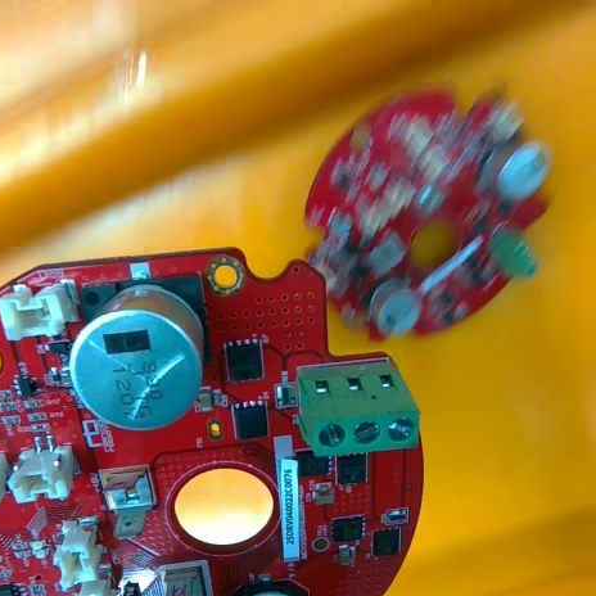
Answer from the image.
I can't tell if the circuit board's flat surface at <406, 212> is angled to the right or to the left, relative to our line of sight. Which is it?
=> right
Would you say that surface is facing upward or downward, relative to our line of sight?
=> down
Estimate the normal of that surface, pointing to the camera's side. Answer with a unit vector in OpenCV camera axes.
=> (0.13, 0.37, -0.92)
